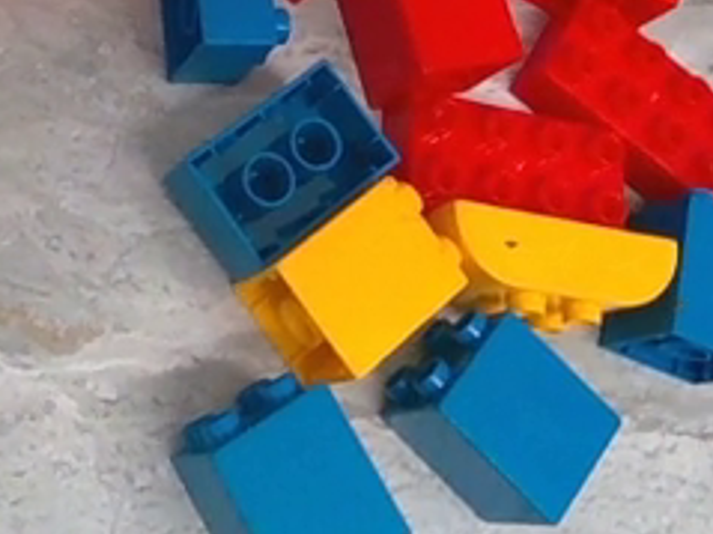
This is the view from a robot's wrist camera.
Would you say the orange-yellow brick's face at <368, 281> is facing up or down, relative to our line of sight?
Up.
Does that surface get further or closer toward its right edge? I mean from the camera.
Further.
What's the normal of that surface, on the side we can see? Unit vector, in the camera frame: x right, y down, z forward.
[0.39, -0.18, -0.90]
